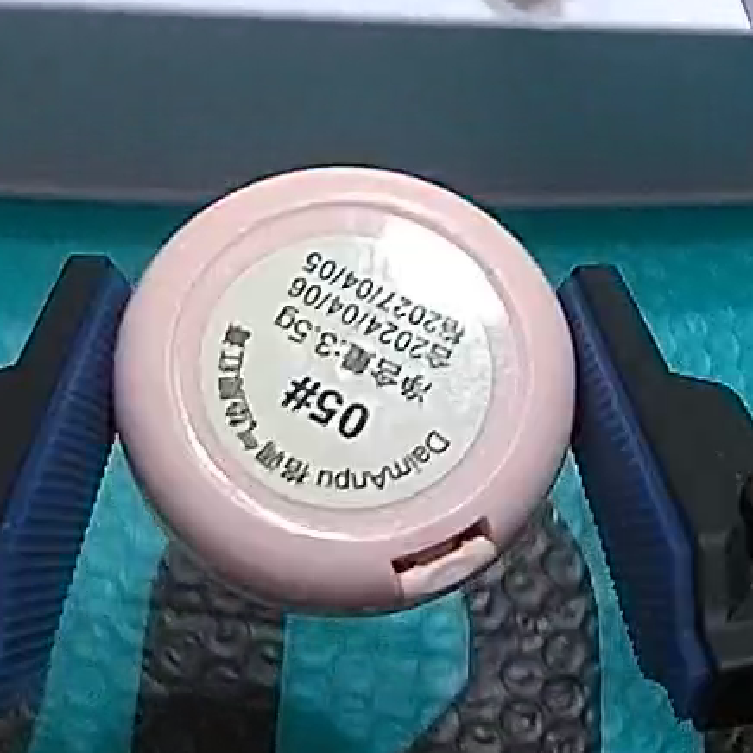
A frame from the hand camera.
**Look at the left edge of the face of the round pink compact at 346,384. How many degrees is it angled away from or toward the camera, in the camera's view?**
3° toward

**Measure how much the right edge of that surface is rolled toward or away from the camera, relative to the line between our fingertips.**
1° away

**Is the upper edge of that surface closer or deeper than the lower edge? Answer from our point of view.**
deeper

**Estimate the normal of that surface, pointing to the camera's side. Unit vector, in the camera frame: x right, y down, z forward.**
x=0.07, y=-0.30, z=-0.95

